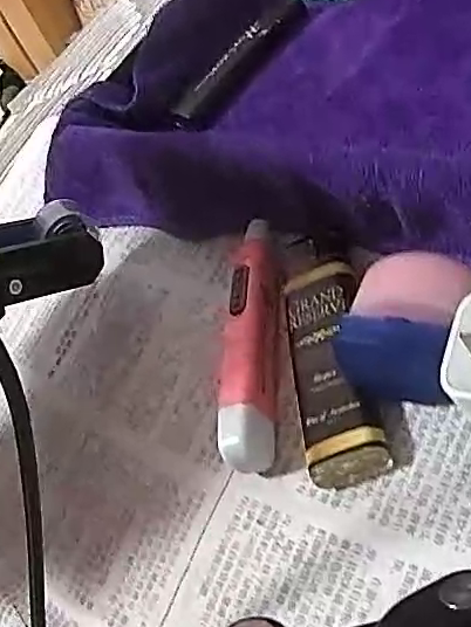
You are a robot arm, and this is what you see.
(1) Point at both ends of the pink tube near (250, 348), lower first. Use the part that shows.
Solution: (249, 473) and (260, 223)
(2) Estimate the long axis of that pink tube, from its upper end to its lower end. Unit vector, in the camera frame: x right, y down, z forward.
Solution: (-0.08, 0.79, -0.61)
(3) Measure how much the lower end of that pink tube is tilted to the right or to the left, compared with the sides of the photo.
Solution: 3 degrees left
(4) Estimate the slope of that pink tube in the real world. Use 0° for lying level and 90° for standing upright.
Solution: 1 degree
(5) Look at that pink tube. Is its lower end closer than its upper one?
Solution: Yes
